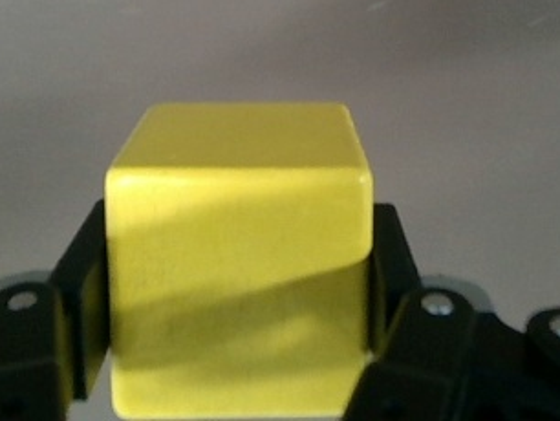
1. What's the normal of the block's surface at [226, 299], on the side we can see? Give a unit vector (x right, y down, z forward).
[-0.01, 0.37, -0.93]
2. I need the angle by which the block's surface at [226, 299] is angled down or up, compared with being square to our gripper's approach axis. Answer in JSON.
{"direction": "up", "degrees": 3}
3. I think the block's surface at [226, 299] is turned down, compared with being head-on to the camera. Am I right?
Yes.
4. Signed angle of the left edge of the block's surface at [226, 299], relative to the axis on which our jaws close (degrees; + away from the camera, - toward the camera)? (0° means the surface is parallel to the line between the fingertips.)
0
